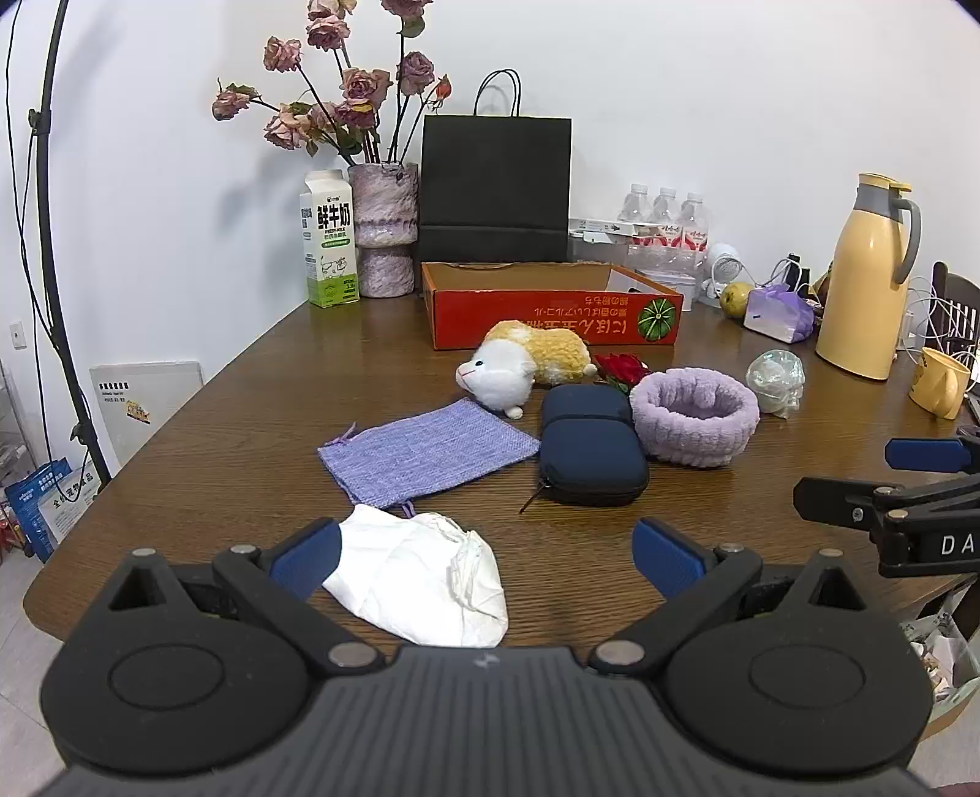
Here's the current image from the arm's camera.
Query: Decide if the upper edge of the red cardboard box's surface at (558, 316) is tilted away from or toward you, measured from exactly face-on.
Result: toward
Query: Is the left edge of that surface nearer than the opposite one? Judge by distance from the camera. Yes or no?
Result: yes
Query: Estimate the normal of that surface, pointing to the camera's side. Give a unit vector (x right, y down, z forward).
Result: [0.18, 0.47, -0.86]
